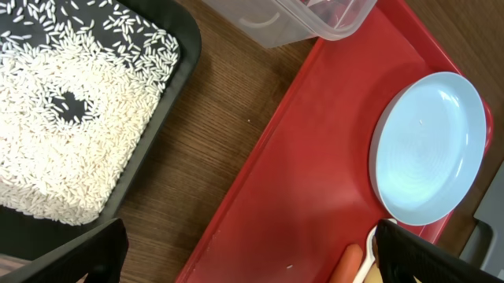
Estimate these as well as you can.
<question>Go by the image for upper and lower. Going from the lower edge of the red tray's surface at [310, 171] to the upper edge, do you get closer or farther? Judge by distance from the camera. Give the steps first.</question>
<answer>Normal (right, down, forward): x=0.35, y=0.15, z=-0.92
Result: Closer</answer>
